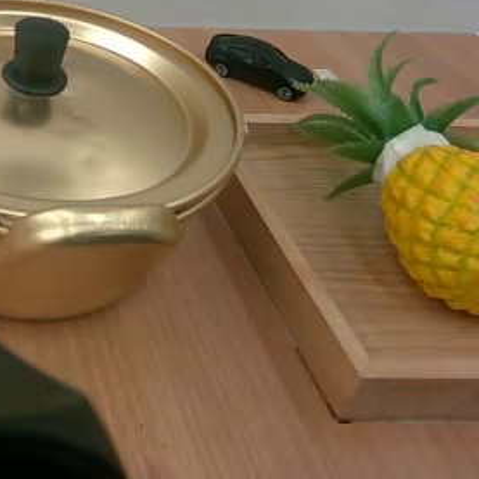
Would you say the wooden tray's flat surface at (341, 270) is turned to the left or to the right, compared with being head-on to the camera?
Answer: to the right
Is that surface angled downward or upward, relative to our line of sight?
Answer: upward
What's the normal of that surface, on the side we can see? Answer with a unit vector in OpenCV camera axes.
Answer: [0.29, -0.72, -0.63]
